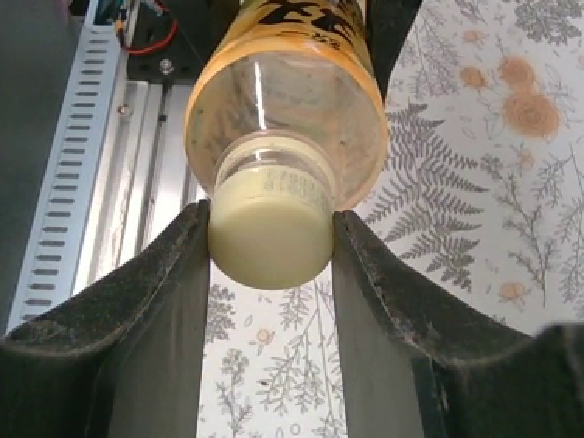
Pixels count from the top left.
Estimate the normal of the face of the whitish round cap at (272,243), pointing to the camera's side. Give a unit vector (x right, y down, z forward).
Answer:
[0.04, 0.57, -0.82]
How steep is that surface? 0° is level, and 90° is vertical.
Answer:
57°
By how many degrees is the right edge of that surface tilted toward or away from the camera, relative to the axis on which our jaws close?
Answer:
2° away
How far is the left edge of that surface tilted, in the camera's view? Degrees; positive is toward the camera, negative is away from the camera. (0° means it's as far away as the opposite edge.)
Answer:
1
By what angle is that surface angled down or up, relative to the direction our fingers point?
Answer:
22° up
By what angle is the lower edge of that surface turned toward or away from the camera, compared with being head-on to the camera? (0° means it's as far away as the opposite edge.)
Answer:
37° away
